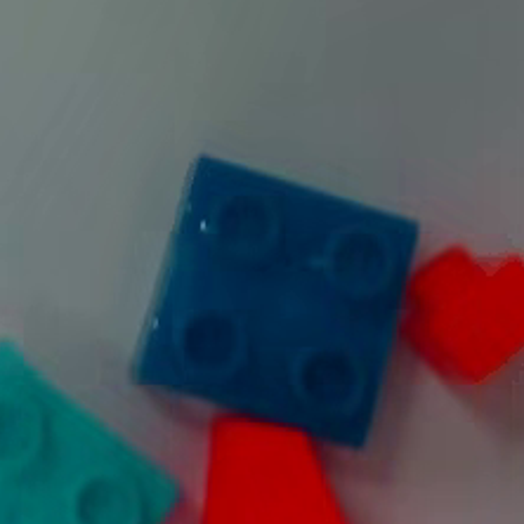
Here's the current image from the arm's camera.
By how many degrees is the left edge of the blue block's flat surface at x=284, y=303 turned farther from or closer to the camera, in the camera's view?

closer by 10 degrees

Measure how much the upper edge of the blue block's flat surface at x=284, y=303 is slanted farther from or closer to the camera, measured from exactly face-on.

farther by 1 degree

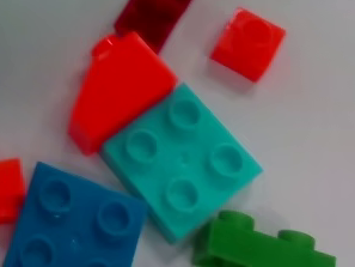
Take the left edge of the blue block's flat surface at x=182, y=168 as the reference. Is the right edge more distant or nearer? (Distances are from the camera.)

more distant

